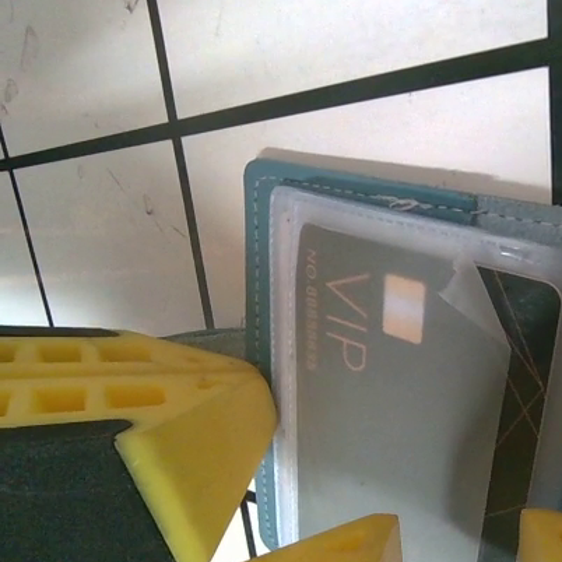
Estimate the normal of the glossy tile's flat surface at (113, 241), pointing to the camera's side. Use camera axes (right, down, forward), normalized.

[-0.75, 0.18, -0.63]

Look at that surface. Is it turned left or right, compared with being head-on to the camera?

Left

